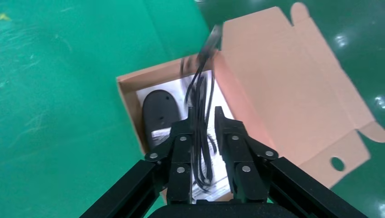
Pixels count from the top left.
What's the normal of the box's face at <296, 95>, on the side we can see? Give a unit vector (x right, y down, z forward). [0.24, -0.30, -0.92]
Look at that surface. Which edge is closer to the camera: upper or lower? lower
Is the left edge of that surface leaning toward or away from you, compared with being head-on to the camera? toward
